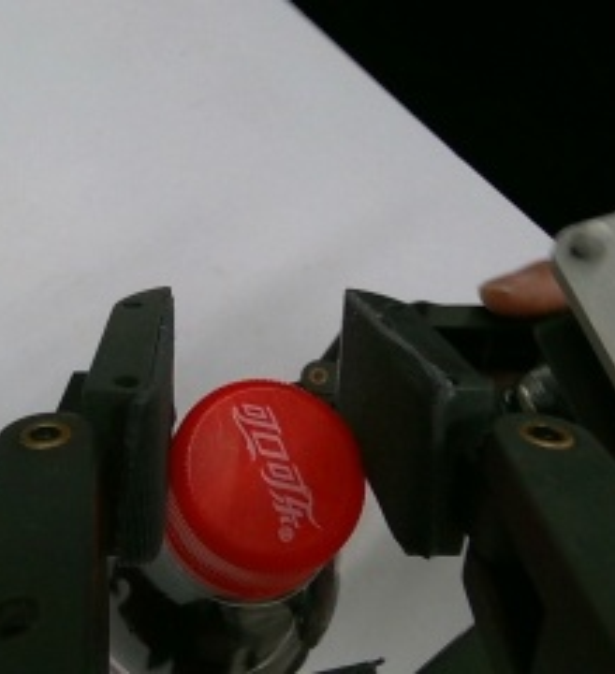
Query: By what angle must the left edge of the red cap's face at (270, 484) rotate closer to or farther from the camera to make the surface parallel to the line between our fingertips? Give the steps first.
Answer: Normal (right, down, forward): [0.29, -0.46, -0.84]
Line between the fingertips: [0.99, 0.00, 0.15]
Result: turn it 9° farther from the camera
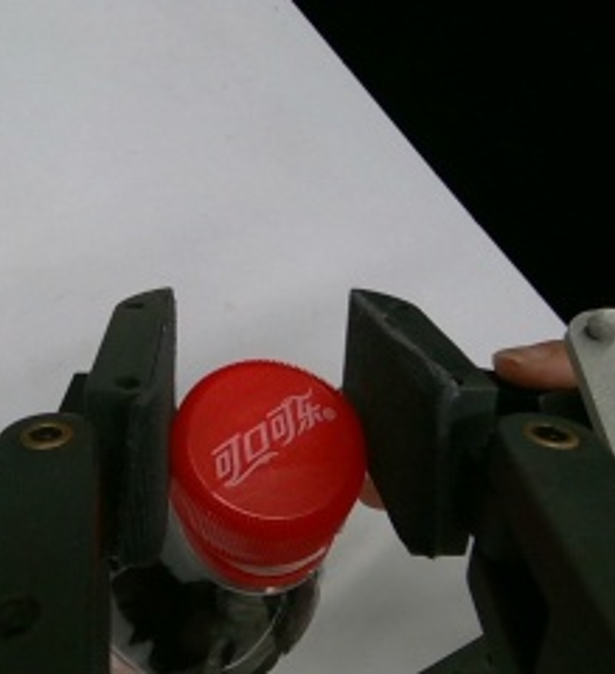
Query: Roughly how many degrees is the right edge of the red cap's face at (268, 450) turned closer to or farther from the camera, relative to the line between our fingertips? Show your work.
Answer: Normal (right, down, forward): [0.25, -0.57, -0.78]
Line between the fingertips: [0.99, 0.00, 0.14]
Result: 8° farther from the camera
